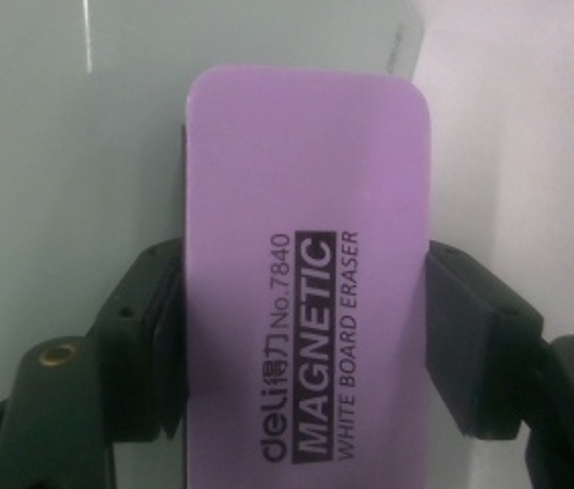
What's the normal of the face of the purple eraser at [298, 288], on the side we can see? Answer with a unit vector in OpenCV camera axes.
[0.19, -0.02, -0.98]
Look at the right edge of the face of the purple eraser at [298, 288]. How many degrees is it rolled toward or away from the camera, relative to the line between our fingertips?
away by 7°
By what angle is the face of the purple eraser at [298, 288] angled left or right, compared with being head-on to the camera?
right by 12°
